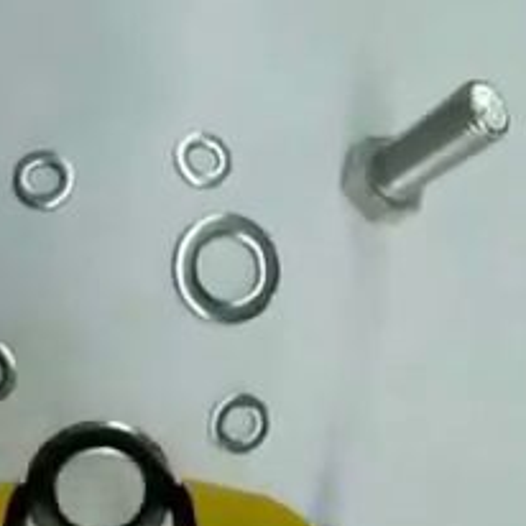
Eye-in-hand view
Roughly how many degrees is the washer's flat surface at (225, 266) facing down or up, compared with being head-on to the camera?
12° up
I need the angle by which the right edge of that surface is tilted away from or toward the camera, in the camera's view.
18° away from the camera
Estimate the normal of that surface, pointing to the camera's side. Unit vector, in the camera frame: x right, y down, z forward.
x=0.36, y=-0.21, z=-0.91
